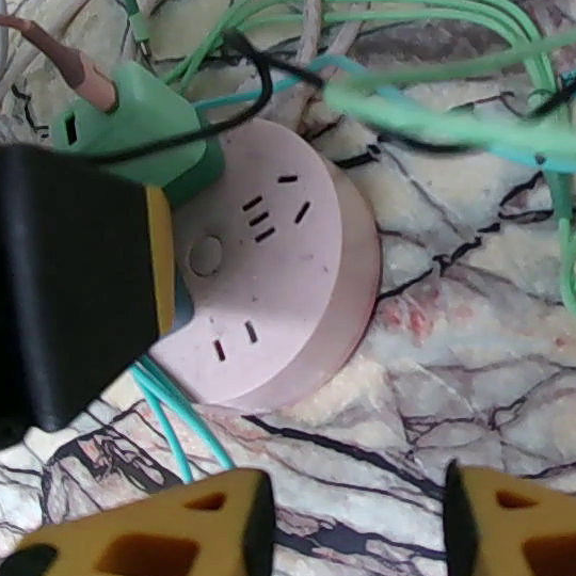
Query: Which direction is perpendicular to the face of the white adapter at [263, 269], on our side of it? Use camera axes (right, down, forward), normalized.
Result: x=-0.45, y=-0.20, z=-0.87
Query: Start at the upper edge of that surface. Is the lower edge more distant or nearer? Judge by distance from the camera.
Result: Nearer
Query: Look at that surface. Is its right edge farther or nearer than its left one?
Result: Nearer
